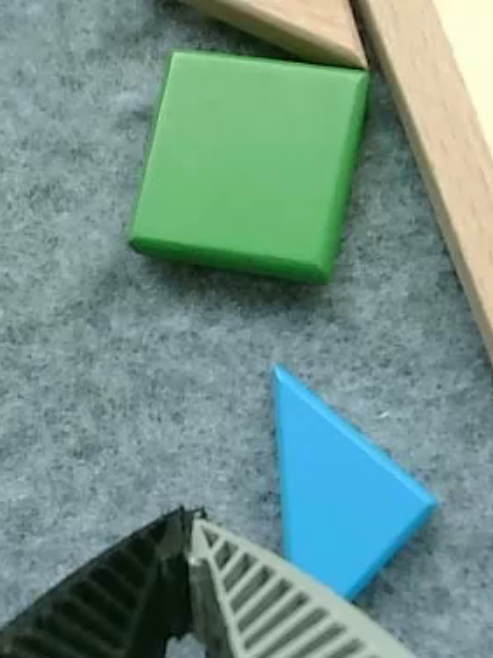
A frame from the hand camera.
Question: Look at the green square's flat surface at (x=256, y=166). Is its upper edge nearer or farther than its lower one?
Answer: farther

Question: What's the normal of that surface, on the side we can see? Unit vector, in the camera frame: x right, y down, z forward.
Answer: x=-0.14, y=-0.19, z=-0.97

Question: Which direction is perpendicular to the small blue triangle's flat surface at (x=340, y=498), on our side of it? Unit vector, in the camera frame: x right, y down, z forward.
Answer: x=-0.15, y=-0.21, z=-0.96

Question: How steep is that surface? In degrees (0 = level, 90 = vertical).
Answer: 2 degrees

